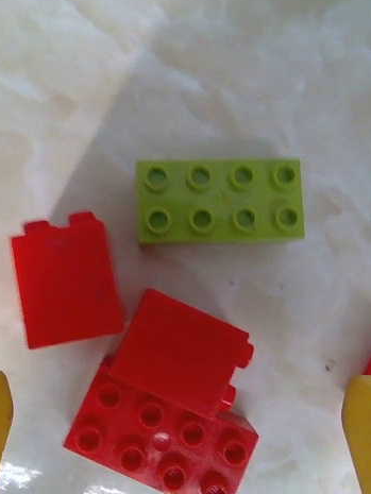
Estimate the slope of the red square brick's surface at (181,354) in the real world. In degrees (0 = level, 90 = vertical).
1°.
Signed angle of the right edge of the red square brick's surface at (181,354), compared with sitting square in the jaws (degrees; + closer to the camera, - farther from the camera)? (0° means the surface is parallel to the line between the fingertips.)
-4
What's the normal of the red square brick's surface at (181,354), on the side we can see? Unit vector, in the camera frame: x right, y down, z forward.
(0.08, -0.08, -0.99)
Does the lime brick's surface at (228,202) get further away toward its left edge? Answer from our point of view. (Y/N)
N
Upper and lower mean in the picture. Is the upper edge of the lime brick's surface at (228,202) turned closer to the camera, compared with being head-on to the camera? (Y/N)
N
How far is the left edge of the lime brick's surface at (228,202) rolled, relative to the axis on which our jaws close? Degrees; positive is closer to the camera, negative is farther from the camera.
6
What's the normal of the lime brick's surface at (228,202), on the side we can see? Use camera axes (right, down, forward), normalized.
(0.12, -0.09, -0.99)
